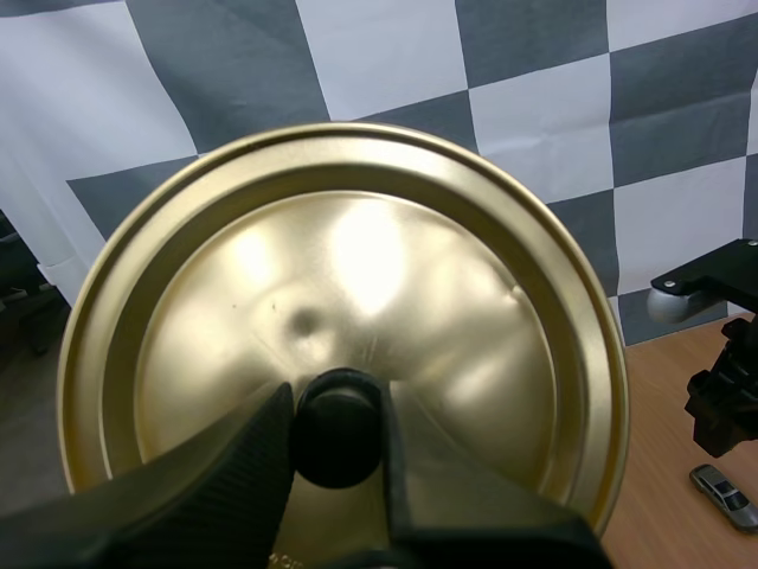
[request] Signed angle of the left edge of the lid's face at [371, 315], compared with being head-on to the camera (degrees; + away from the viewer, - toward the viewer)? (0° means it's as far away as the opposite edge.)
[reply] 4
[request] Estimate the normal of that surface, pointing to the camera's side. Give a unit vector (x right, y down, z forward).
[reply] [-0.05, -0.03, -1.00]
